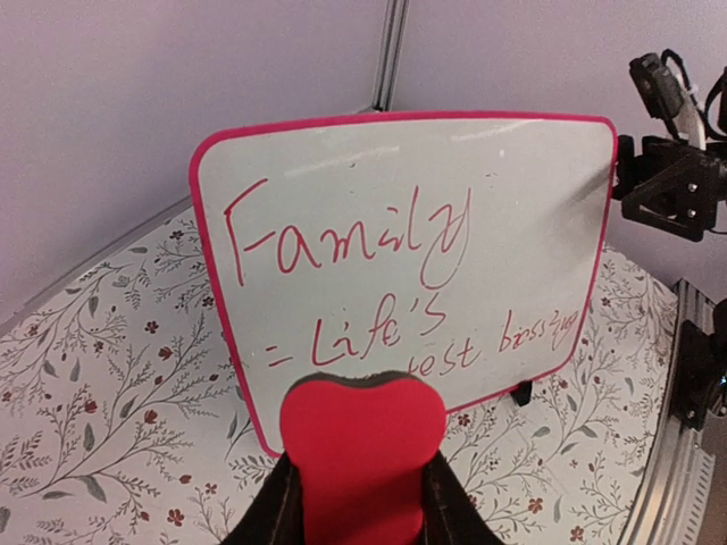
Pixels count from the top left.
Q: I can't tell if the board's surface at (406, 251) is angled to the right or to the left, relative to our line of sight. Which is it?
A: right
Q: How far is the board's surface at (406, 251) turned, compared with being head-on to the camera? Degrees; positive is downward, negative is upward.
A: 24
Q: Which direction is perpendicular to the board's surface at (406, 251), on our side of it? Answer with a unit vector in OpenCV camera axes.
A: x=0.32, y=0.42, z=-0.85
